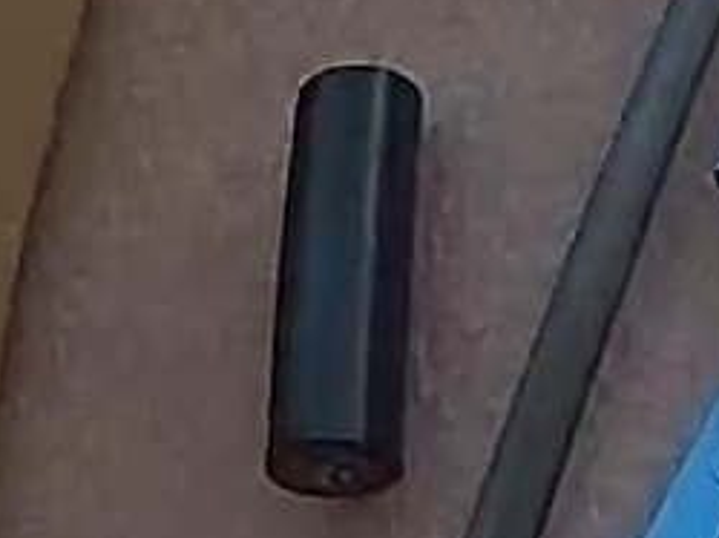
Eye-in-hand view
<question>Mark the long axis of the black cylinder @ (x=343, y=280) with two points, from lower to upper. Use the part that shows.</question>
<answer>(x=334, y=496) and (x=361, y=66)</answer>
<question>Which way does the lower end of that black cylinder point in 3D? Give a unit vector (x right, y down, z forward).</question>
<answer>(-0.03, 0.87, -0.49)</answer>
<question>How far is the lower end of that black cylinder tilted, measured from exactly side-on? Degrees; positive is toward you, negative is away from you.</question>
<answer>29</answer>
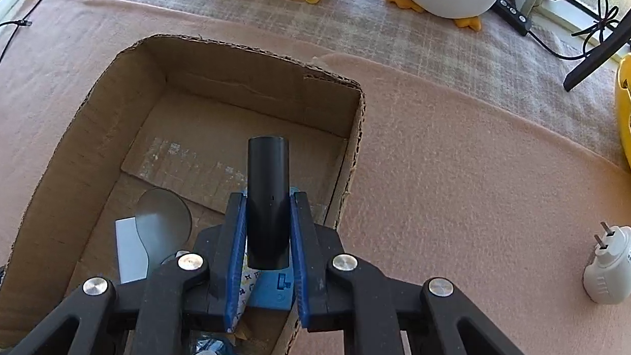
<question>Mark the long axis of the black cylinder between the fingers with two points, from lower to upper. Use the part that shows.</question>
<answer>(x=268, y=270) and (x=270, y=135)</answer>
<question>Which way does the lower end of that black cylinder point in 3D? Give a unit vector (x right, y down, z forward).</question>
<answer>(0.01, 1.00, -0.06)</answer>
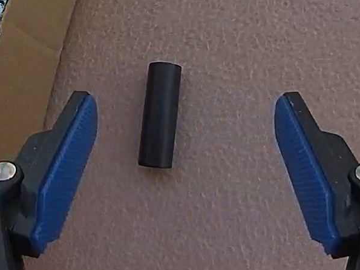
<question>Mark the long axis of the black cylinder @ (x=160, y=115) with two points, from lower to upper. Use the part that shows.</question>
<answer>(x=154, y=167) and (x=166, y=62)</answer>
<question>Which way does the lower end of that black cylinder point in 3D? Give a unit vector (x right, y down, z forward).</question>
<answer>(-0.11, 0.99, -0.03)</answer>
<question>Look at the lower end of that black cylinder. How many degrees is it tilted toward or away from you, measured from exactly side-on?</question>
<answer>4° toward.</answer>
